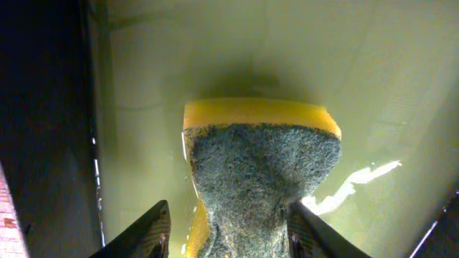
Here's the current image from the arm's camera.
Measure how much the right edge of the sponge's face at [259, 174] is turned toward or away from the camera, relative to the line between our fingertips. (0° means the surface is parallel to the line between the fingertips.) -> 3° away from the camera
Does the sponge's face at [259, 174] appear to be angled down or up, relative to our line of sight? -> down
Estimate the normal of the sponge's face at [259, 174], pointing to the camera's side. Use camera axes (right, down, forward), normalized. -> (0.04, 0.41, -0.91)
